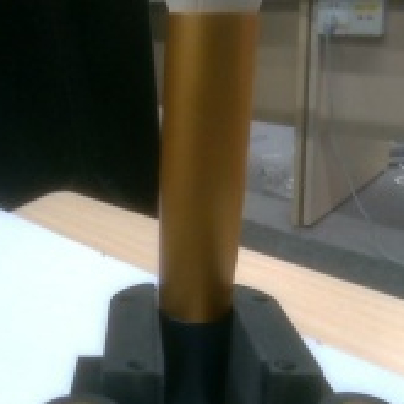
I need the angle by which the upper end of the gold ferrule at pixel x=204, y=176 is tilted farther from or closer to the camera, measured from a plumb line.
Farther by 11 degrees
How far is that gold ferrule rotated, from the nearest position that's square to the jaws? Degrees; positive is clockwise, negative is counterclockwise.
0
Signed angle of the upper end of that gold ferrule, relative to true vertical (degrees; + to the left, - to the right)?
-4
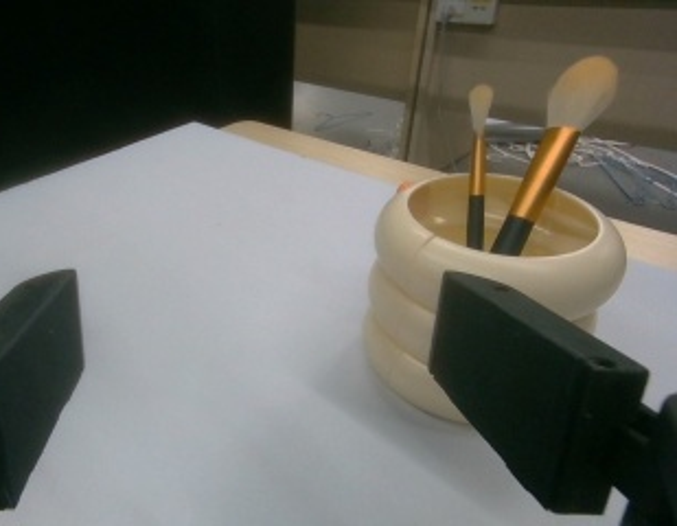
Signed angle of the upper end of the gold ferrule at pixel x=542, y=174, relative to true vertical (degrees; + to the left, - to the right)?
-7
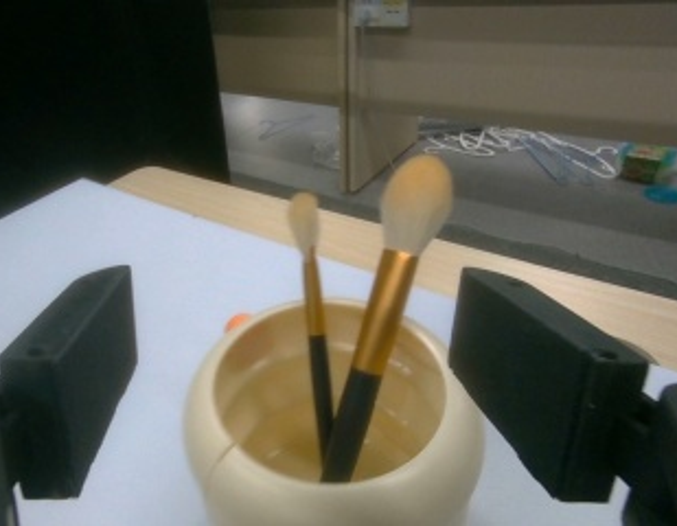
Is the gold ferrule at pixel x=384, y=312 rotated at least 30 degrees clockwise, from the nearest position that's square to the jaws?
No
